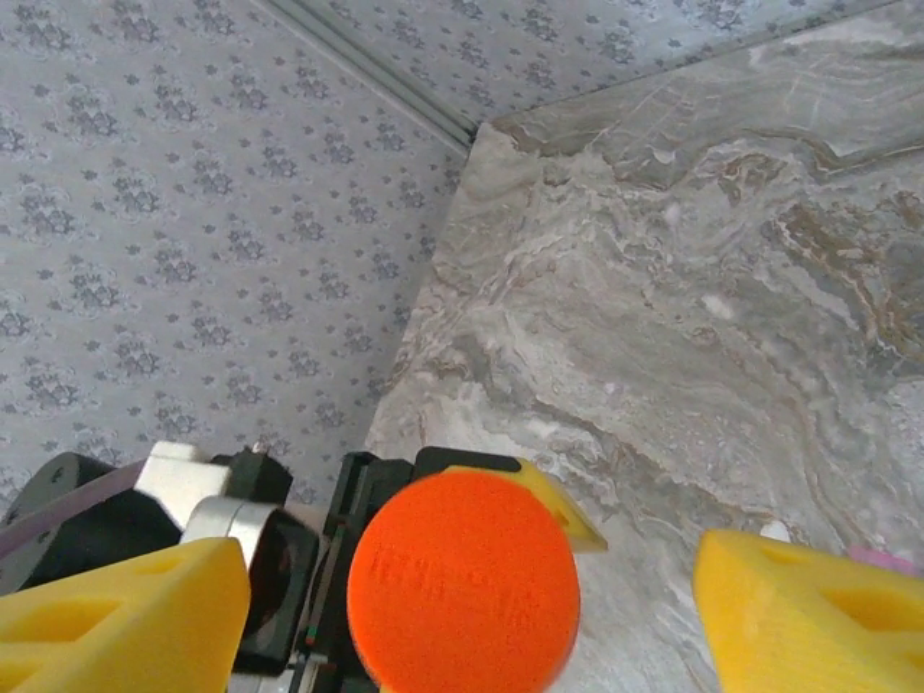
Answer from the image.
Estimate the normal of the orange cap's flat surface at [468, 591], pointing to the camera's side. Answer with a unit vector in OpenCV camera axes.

(-0.03, -0.51, -0.86)

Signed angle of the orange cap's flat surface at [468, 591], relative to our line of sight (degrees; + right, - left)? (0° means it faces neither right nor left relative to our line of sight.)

-1

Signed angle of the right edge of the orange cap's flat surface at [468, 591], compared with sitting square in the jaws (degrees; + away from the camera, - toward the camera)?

-1

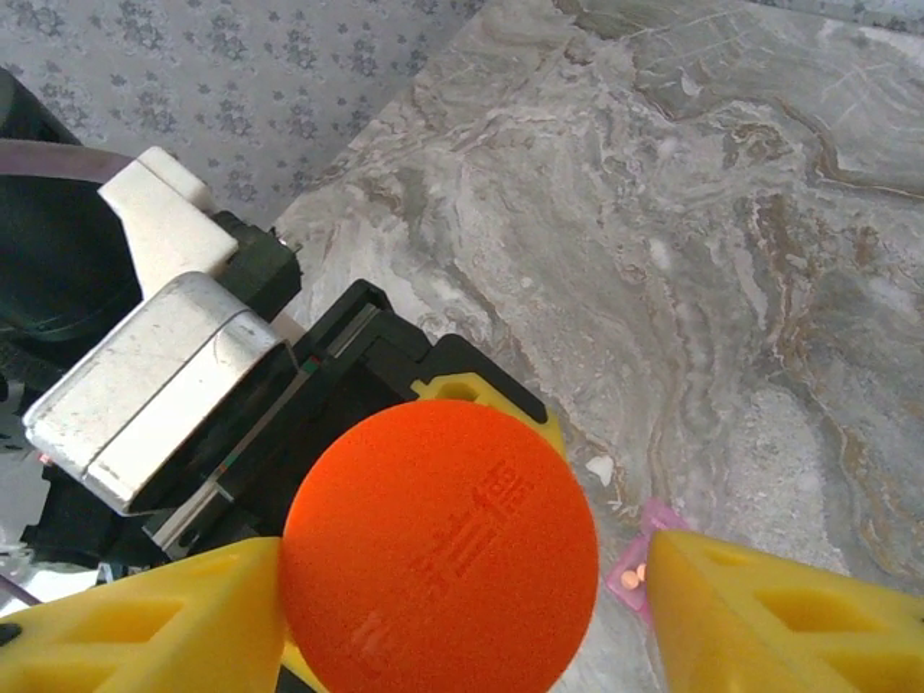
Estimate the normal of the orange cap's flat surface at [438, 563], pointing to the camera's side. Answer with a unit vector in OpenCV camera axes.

(0.07, -0.32, -0.94)

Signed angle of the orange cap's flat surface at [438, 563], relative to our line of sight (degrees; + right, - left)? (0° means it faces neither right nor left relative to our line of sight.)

2

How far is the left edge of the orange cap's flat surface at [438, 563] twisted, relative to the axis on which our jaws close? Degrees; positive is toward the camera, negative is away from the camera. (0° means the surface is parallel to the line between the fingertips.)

5

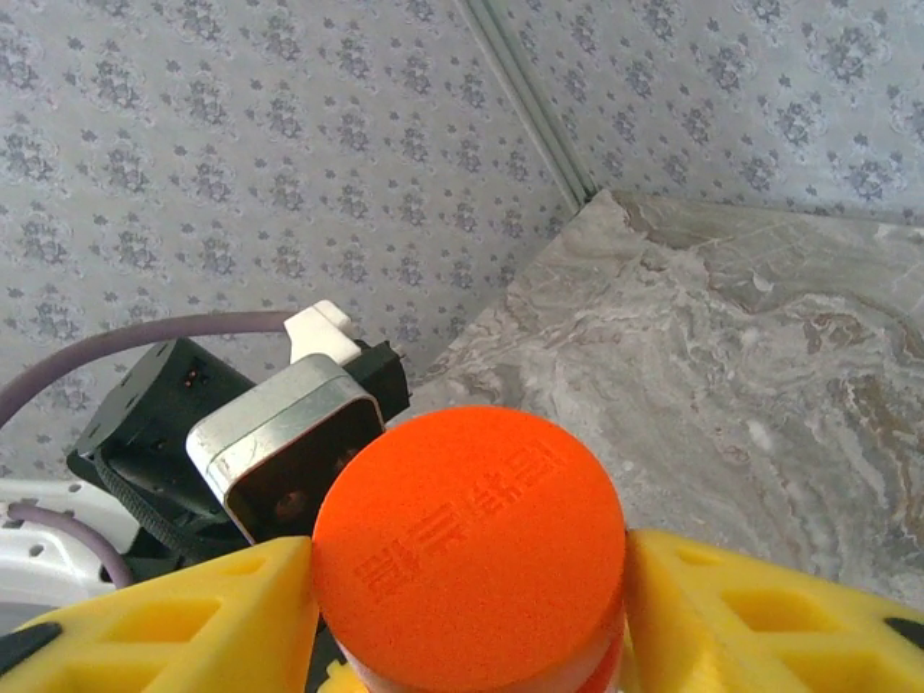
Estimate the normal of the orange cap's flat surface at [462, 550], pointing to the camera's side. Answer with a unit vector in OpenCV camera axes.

(-0.13, -0.67, -0.73)

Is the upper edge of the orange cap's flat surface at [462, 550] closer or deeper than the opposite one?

Deeper.

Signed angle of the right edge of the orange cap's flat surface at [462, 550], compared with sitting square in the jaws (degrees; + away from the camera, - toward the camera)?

-7

